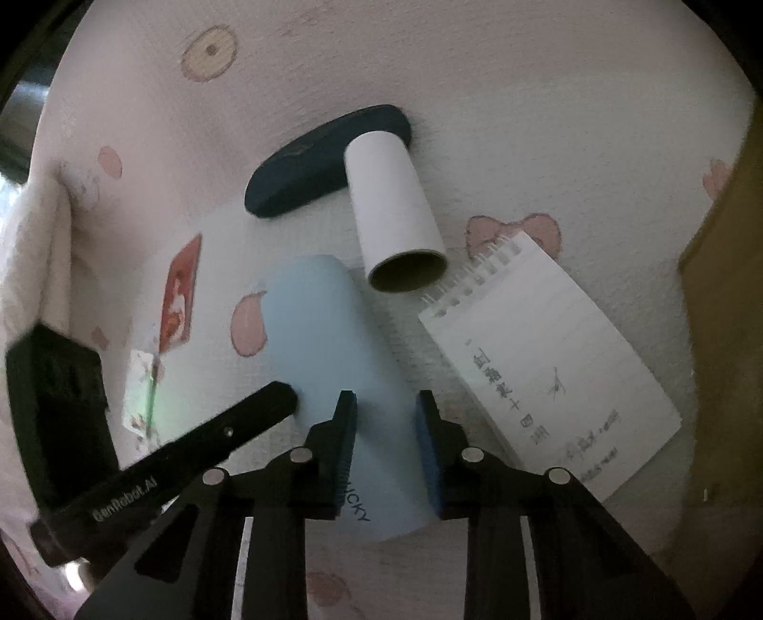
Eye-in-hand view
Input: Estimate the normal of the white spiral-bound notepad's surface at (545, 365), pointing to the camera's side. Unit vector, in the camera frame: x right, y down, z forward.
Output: x=-0.45, y=-0.27, z=-0.85
